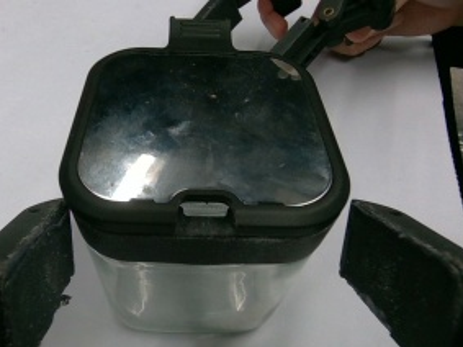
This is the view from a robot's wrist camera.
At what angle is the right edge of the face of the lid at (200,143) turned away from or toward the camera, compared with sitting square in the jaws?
0 deg.

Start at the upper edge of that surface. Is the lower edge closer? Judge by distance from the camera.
Yes.

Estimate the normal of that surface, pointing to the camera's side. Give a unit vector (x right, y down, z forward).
x=0.12, y=-0.62, z=-0.78

